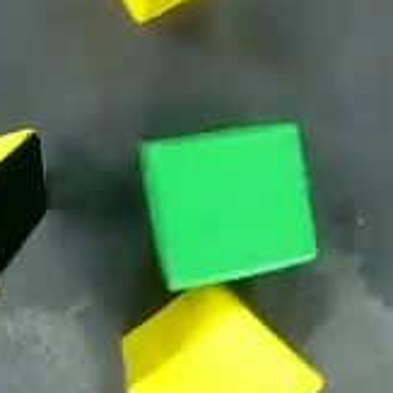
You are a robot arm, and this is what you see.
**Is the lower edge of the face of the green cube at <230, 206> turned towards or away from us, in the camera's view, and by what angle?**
4° away from us

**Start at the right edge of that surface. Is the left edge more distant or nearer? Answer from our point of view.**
Nearer

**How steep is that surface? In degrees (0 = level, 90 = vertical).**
3°

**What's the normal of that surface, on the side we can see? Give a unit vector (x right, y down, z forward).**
[0.14, 0.06, -0.99]

